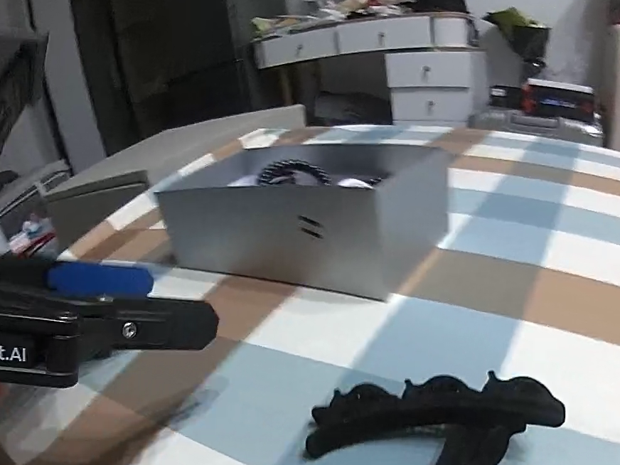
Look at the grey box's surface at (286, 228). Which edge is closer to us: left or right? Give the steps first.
Normal (right, down, forward): [-0.56, 0.40, -0.72]
Result: right
